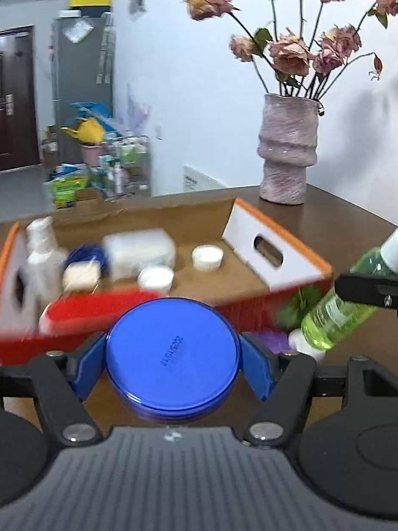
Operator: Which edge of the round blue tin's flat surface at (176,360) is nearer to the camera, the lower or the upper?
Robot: lower
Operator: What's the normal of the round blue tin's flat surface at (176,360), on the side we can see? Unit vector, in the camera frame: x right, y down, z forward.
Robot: (0.04, -0.70, -0.71)
